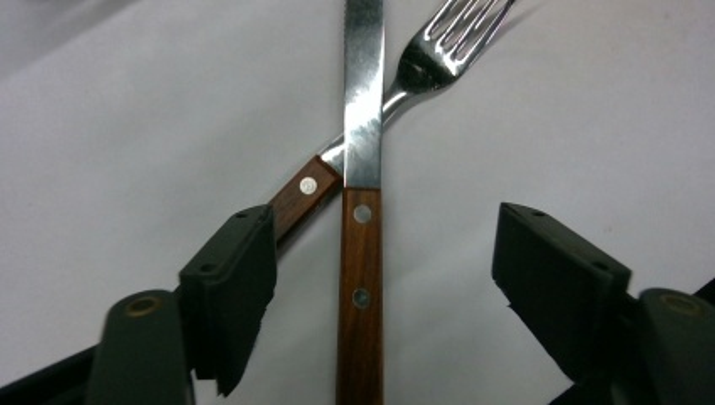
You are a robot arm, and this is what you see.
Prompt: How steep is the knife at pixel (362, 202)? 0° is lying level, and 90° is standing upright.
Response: 3°.

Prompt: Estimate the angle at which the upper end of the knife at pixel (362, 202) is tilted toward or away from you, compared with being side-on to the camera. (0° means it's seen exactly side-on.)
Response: 14° away.

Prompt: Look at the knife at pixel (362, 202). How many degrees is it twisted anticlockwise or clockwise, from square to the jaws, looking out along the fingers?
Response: 1° clockwise.

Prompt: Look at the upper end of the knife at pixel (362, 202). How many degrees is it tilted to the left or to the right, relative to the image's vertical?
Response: 1° right.

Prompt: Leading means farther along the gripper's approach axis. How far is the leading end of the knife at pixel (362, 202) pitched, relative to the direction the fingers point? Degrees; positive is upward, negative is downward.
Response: 62

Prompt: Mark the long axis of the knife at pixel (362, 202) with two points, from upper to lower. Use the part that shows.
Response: (364, 0) and (359, 404)

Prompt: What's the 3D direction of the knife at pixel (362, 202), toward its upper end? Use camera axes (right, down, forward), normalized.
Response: x=0.01, y=-0.98, z=0.19

